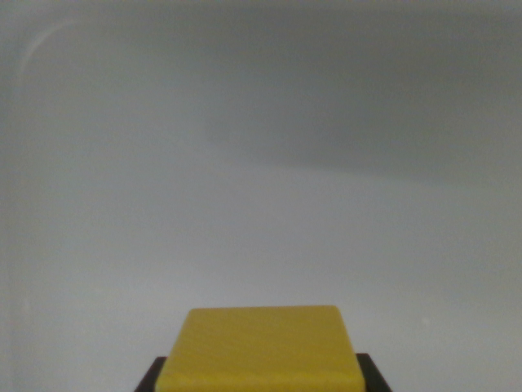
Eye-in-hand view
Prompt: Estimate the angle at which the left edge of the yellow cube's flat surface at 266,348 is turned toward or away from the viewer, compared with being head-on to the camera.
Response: Away by 1°

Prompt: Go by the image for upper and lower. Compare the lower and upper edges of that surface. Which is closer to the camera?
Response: Lower

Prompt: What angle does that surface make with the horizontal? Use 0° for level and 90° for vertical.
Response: 86°

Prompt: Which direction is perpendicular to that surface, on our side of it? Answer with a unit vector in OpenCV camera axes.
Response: [-0.01, -0.98, -0.21]

